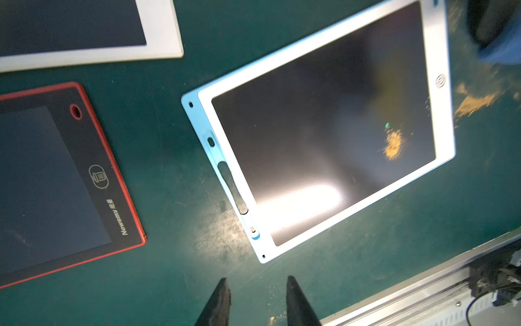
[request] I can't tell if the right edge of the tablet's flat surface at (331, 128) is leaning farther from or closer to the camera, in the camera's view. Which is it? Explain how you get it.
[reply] Normal (right, down, forward): x=0.20, y=0.20, z=-0.96
Result: farther
